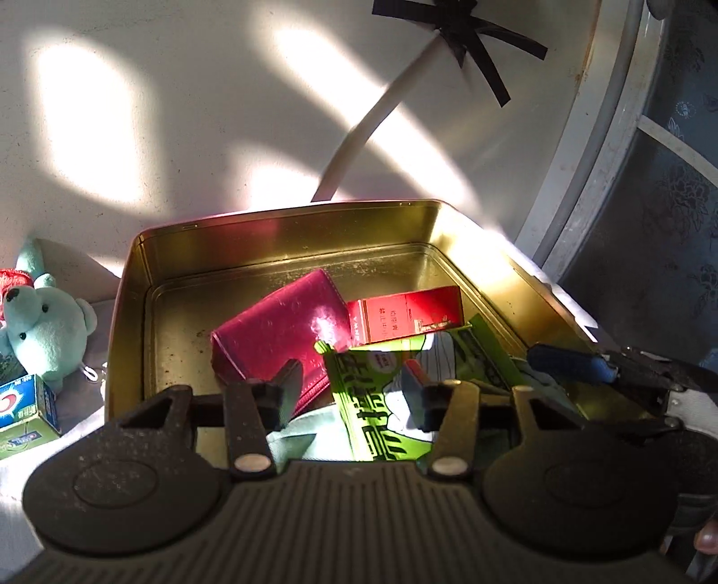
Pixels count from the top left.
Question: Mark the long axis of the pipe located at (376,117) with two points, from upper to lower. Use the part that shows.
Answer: (444,37) and (312,202)

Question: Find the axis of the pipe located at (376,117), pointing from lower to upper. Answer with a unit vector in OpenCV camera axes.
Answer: (0.60, -0.72, -0.35)

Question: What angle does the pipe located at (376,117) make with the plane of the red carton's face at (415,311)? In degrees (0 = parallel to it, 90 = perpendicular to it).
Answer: 55 degrees

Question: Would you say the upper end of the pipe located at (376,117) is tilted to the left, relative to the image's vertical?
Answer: No

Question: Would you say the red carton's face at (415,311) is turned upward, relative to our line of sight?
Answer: Yes

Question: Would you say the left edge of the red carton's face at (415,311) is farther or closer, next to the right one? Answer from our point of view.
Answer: Closer

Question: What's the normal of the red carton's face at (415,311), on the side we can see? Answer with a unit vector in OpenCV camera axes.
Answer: (0.29, -0.51, -0.81)

